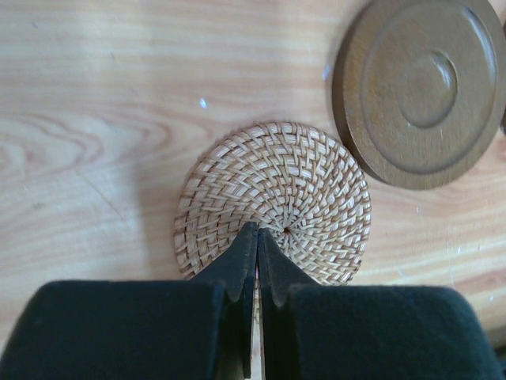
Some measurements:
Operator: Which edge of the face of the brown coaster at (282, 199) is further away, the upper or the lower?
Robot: the lower edge
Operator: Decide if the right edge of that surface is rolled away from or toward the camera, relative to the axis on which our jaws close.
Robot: away from the camera
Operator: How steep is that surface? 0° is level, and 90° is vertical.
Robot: 2 degrees
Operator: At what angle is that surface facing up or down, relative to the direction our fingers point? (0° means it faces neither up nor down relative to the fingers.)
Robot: 41 degrees up
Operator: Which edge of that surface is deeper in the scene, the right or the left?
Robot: the right edge
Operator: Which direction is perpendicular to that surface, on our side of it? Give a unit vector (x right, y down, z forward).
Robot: (0.25, 0.15, -0.96)
